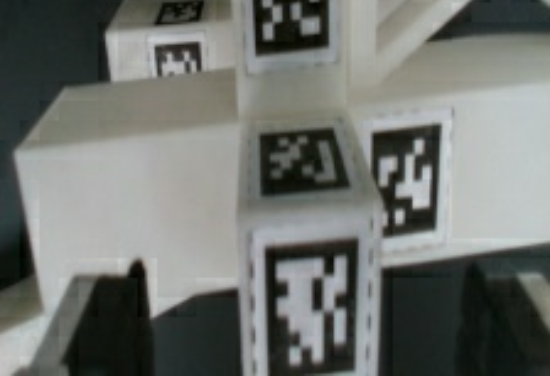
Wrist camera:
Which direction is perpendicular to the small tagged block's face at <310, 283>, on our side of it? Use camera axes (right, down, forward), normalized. (0.01, 0.44, -0.90)
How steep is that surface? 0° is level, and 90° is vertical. 2 deg
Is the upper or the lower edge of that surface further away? The lower edge
